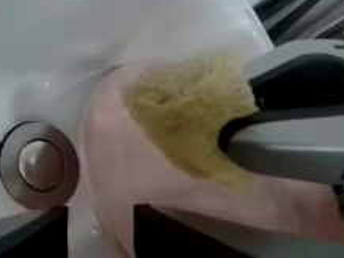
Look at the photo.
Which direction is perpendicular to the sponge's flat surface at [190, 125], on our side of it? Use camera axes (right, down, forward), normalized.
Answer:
x=0.03, y=0.61, z=-0.79
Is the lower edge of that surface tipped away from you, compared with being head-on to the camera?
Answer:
Yes.
